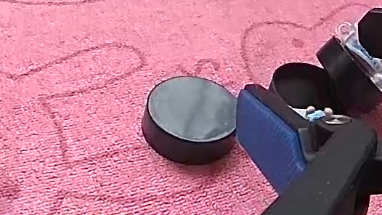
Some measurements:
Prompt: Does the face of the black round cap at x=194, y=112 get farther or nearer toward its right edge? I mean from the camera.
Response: Farther.

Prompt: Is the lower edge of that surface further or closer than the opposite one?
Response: Closer.

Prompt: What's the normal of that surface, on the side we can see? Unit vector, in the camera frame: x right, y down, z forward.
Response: x=0.18, y=-0.70, z=-0.69

